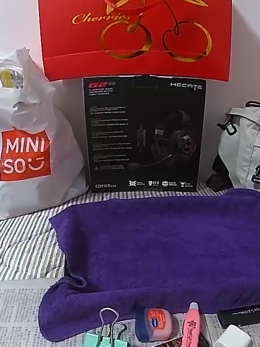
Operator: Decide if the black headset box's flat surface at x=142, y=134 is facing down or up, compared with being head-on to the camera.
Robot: down
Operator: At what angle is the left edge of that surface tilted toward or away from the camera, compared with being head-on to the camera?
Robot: 5° toward the camera
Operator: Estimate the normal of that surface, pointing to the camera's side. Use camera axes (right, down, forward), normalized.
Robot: x=0.04, y=0.36, z=-0.93
